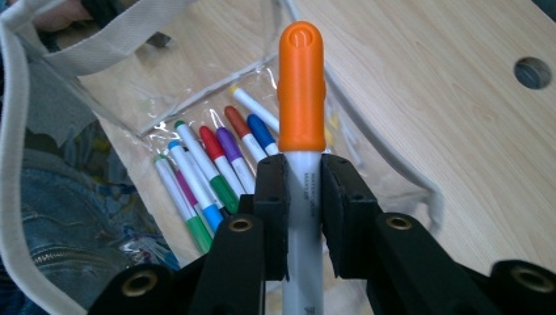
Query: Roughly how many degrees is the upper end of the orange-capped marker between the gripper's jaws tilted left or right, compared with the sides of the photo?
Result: right by 1°
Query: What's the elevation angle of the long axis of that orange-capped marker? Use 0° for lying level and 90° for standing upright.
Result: 11°
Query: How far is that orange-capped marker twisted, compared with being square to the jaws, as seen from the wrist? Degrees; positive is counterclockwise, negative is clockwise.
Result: -1
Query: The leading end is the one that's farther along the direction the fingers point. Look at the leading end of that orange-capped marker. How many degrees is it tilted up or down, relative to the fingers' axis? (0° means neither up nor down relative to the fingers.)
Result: up by 68°
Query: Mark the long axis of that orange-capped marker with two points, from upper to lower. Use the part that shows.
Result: (303,21) and (302,151)
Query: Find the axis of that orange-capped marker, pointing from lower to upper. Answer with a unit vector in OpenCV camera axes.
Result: (0.02, -1.00, 0.07)
